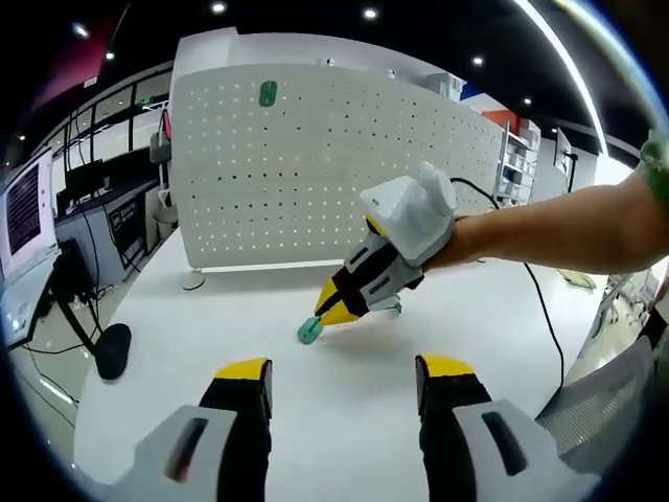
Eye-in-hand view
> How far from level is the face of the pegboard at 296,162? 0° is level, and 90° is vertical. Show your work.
Normal (right, down, forward): x=0.25, y=0.47, z=-0.85
Up: x=0.07, y=-0.88, z=-0.46
Result: 90°
